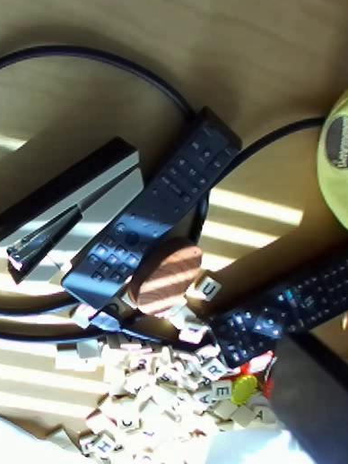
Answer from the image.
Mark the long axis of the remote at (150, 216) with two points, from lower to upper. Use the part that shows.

(75, 297) and (232, 127)

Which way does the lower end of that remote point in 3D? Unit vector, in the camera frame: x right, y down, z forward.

(-0.67, 0.74, -0.04)

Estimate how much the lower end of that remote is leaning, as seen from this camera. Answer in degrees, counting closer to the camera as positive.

2

